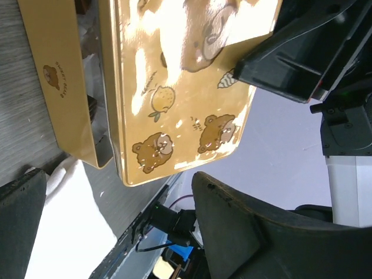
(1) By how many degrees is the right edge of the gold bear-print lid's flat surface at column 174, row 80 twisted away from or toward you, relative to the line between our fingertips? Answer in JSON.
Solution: {"direction": "away", "degrees": 22}
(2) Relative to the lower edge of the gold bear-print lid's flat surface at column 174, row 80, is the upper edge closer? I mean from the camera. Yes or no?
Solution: yes
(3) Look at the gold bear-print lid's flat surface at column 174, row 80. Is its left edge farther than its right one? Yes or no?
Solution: no
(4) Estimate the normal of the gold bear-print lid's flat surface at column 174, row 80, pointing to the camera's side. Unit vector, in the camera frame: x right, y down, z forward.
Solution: [0.54, 0.56, -0.62]
